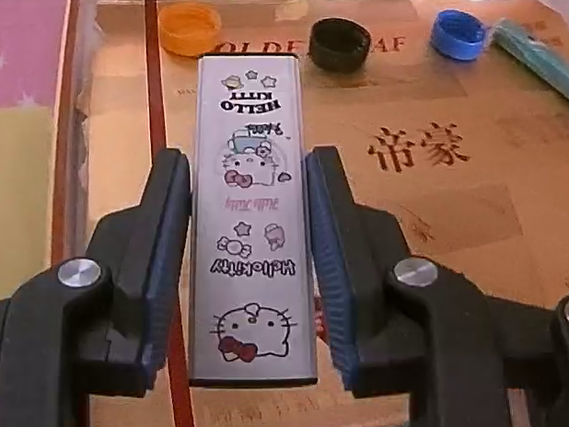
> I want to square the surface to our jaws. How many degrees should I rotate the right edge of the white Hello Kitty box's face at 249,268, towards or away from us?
turn it away from us by 2 degrees
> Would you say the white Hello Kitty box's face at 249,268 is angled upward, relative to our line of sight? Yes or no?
yes
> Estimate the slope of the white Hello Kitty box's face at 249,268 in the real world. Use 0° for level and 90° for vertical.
14 degrees
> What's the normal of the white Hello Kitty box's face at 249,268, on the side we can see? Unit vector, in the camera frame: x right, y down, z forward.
x=0.03, y=-0.27, z=-0.96
